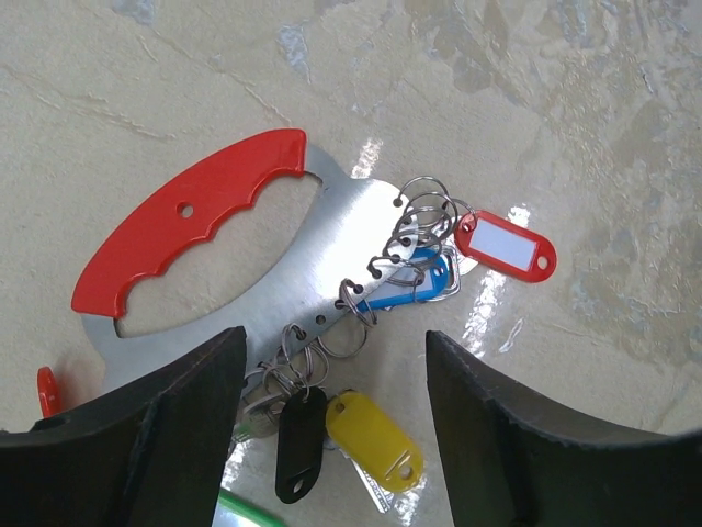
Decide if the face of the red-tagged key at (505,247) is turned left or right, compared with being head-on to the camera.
right
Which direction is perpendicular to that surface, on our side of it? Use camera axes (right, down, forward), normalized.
x=0.12, y=-0.09, z=-0.99
